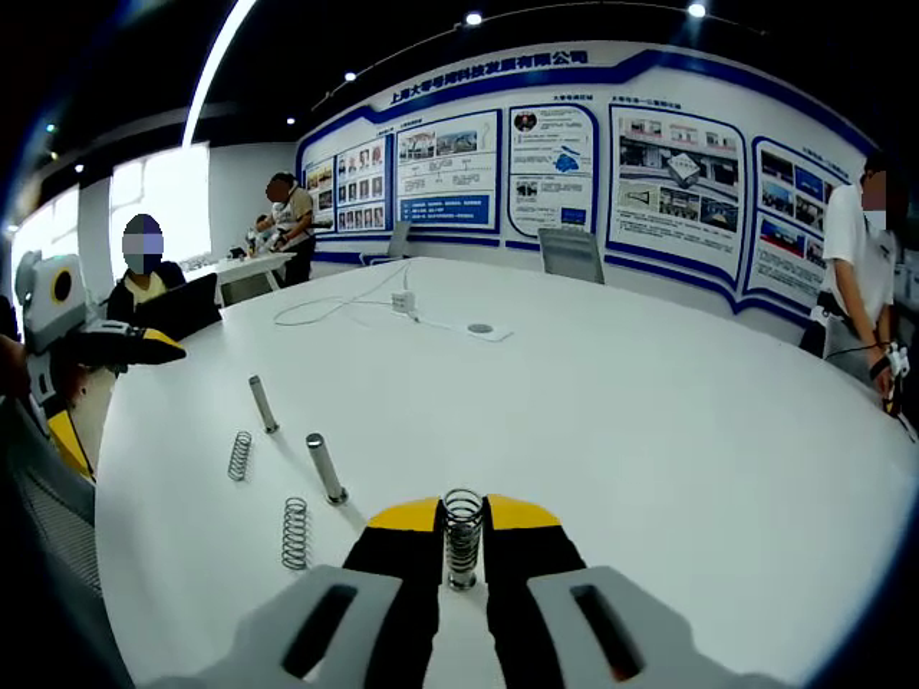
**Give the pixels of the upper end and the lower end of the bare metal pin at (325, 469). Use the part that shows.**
(312, 433) and (340, 505)

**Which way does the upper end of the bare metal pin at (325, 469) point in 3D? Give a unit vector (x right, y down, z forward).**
(0.01, -0.91, -0.41)

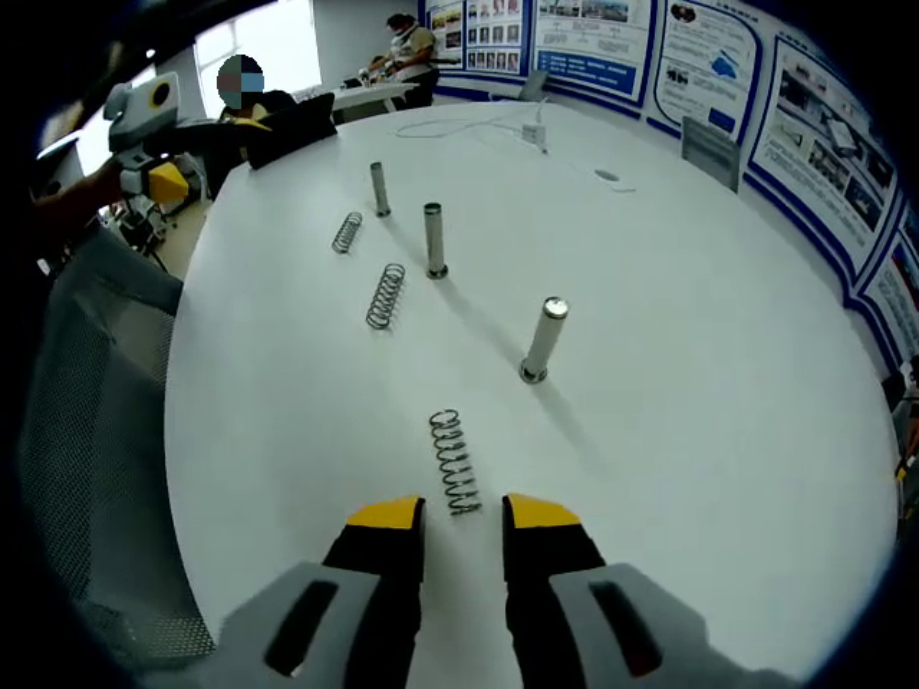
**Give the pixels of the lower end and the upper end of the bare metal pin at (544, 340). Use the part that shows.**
(528, 383) and (559, 298)

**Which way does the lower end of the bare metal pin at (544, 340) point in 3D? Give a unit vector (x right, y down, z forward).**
(0.00, 0.59, 0.81)

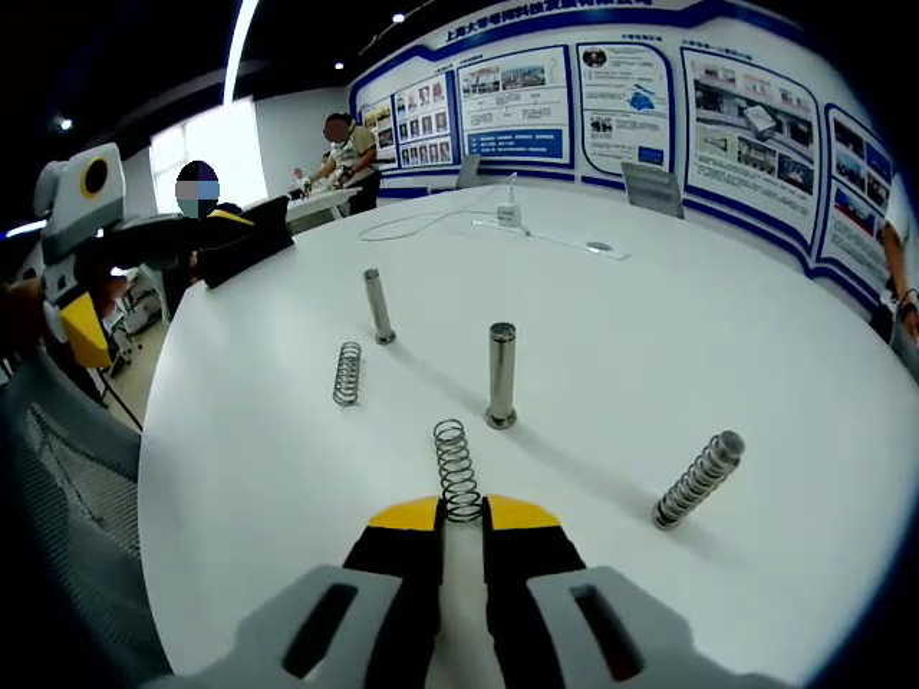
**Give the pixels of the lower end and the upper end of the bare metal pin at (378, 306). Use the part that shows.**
(387, 343) and (369, 268)

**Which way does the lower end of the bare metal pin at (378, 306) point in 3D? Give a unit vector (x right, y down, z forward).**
(0.08, 0.80, 0.59)

